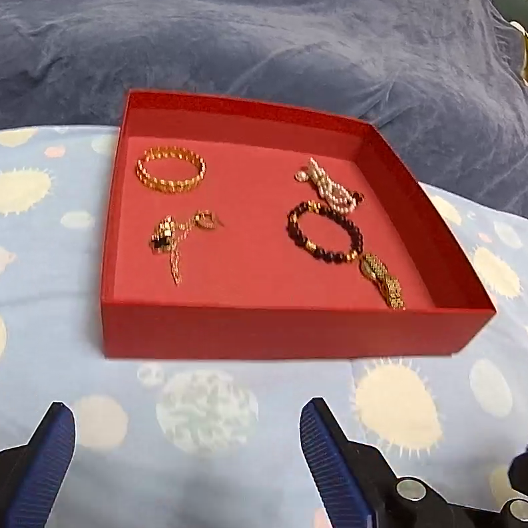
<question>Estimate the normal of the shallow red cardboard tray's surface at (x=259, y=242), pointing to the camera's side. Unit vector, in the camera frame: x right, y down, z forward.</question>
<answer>(0.26, -0.68, -0.69)</answer>
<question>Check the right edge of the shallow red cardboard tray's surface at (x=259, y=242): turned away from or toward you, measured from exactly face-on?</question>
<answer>away from me</answer>
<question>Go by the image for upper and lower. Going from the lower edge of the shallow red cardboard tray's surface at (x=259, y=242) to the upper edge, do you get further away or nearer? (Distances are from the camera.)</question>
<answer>further away</answer>
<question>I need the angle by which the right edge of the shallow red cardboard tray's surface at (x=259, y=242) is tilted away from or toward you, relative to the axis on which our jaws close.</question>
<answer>6° away from me</answer>
